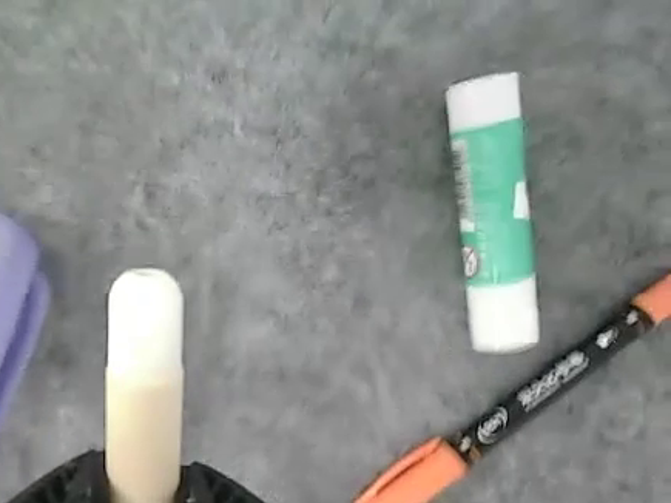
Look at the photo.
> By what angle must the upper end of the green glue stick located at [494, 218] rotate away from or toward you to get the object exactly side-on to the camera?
turn it away from me by 6 deg
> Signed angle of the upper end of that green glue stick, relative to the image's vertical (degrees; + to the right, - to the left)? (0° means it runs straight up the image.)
-6
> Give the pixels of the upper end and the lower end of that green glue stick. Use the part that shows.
[479, 77] and [509, 351]
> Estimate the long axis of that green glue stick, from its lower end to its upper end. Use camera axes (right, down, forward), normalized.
[-0.18, -0.98, -0.11]
